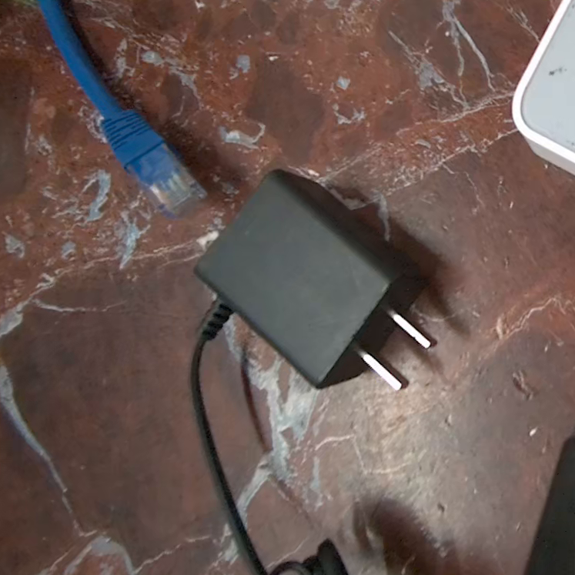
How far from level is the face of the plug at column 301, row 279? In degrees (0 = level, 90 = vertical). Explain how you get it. Normal (right, down, forward): (-0.53, -0.05, -0.85)
Up: (-0.55, -0.03, -0.84)
Result: 1°.
